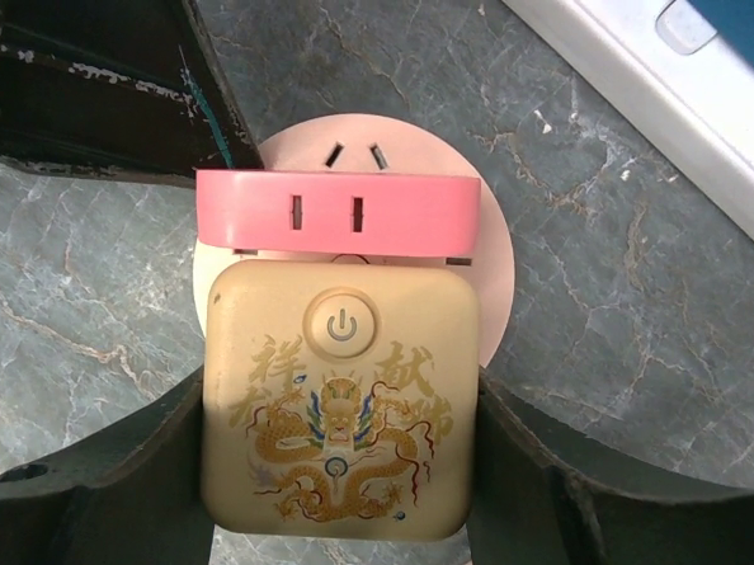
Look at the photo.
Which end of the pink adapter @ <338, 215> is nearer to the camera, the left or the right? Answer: right
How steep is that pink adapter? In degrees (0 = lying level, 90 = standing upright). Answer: 4°
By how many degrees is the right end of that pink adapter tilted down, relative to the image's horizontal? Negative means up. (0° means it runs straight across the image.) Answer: 1
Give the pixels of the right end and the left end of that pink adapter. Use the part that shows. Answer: <478, 218> and <197, 211>
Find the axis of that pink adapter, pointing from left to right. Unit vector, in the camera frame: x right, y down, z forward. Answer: [0.99, 0.04, -0.10]
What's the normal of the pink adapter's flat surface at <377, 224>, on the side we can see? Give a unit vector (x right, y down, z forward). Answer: [-0.09, -0.01, -1.00]
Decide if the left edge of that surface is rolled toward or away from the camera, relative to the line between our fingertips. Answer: away
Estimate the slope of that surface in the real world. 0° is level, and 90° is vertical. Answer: 3°
